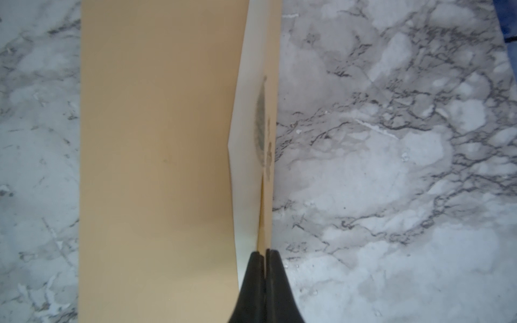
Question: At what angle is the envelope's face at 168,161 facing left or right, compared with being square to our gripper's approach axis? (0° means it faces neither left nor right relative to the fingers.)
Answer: Right by 7 degrees

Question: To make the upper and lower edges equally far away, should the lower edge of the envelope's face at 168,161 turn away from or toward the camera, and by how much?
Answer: Turn it toward the camera by 2 degrees

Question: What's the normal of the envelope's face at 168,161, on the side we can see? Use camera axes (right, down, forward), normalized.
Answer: [0.10, 0.04, -0.99]

